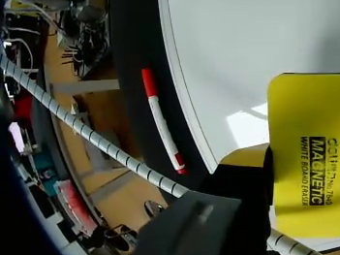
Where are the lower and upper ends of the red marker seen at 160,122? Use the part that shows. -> 183,174 and 145,68
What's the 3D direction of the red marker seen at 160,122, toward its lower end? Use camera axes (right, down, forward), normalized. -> (0.35, 0.94, 0.04)
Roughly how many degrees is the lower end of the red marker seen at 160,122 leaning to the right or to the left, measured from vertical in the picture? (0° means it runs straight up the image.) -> 20° to the right
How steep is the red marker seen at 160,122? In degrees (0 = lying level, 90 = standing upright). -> 1°
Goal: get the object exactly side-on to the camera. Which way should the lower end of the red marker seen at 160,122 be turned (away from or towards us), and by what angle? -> 0°
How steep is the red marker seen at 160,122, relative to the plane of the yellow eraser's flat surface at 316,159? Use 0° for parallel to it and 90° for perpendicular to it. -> 1°
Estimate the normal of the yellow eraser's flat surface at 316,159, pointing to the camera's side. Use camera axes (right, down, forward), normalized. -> (-0.64, 0.25, -0.72)
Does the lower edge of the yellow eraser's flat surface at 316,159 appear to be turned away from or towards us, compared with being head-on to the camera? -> away from us
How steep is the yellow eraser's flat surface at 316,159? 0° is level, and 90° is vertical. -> 1°
